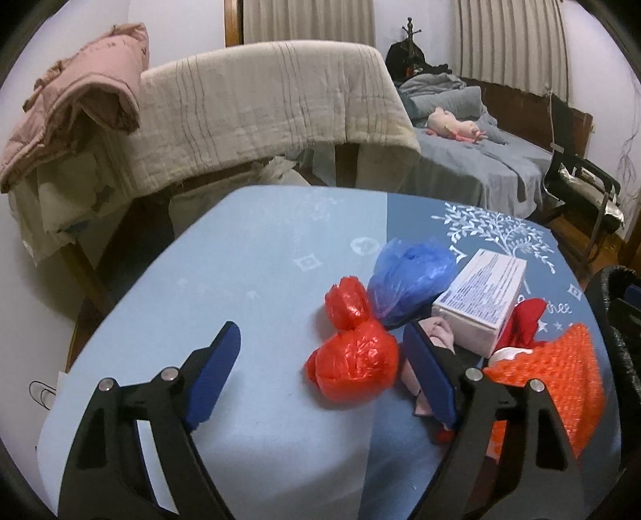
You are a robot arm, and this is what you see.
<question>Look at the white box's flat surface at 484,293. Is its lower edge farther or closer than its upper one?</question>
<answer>Closer</answer>
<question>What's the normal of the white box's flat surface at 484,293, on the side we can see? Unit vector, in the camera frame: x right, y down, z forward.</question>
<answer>x=-0.22, y=-0.86, z=-0.46</answer>
